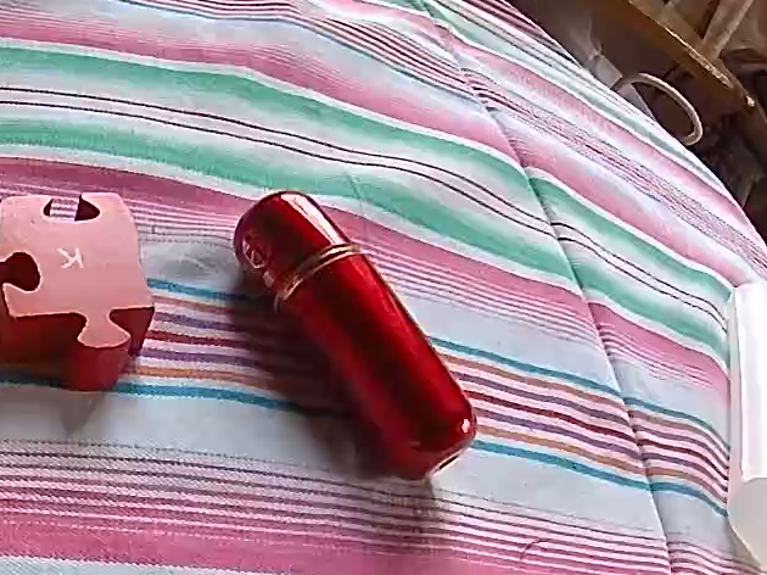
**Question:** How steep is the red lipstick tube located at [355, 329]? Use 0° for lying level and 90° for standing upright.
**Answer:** 3 degrees

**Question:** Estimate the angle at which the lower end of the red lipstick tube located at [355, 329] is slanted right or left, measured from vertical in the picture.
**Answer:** Right by 36 degrees

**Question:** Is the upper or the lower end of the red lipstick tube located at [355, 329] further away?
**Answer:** Upper

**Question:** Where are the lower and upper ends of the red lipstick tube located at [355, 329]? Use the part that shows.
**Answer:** [445, 464] and [253, 203]

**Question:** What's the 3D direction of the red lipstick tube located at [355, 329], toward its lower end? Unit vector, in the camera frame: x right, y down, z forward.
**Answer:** x=0.60, y=0.77, z=-0.24

